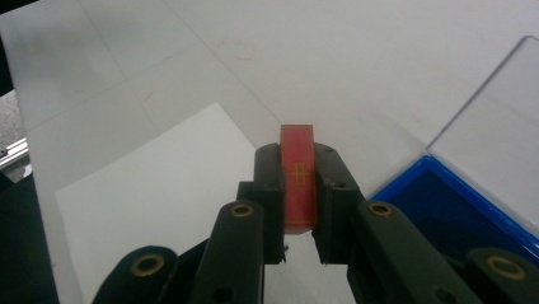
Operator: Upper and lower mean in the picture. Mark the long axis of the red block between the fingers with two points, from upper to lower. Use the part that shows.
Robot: (x=296, y=124) and (x=303, y=233)
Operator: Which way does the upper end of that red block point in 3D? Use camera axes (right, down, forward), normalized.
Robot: (-0.02, -0.92, 0.40)
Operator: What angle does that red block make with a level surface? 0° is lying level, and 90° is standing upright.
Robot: 9°
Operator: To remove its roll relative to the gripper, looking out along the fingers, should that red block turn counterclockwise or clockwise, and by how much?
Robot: turn it clockwise by 2°
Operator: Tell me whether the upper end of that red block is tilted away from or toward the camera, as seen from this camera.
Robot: away
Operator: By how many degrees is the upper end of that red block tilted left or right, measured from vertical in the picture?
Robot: left by 4°
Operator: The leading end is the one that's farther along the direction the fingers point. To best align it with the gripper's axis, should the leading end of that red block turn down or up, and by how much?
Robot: turn it down by 48°
